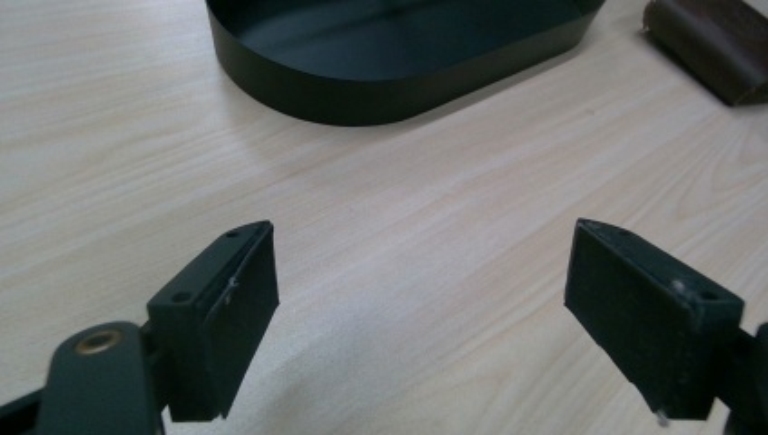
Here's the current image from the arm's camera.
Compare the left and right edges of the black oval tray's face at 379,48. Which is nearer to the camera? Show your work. Normal (right, down, forward): [0.17, -0.52, -0.84]
Result: Left.
